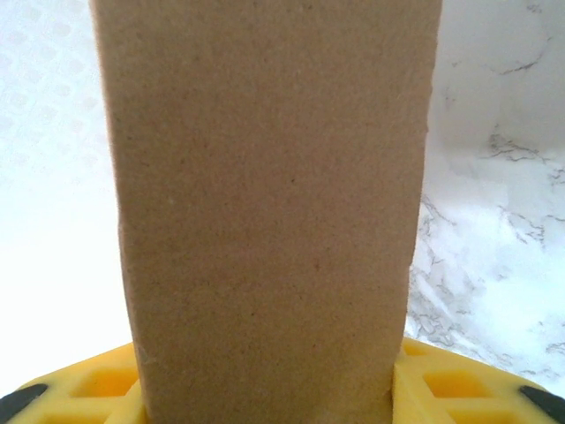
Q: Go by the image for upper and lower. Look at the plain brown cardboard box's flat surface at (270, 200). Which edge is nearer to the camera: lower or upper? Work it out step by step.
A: Normal (right, down, forward): [0.17, 0.23, -0.96]
Result: Upper.
